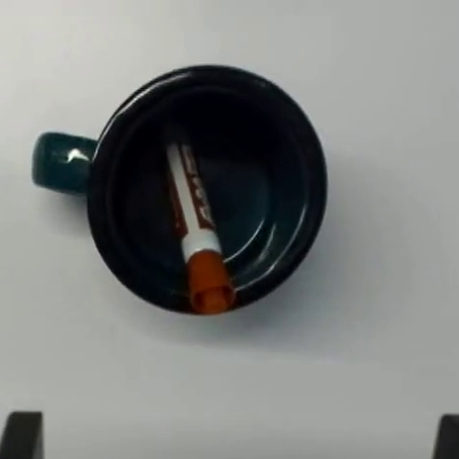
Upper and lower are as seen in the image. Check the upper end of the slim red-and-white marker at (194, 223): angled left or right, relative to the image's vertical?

Left.

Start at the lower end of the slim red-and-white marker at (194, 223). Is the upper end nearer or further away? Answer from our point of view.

Further away.

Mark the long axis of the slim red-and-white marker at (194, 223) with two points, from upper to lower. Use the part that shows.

(172, 130) and (216, 313)

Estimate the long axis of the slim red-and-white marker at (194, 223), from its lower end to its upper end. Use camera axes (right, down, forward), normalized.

x=-0.20, y=-0.69, z=0.69

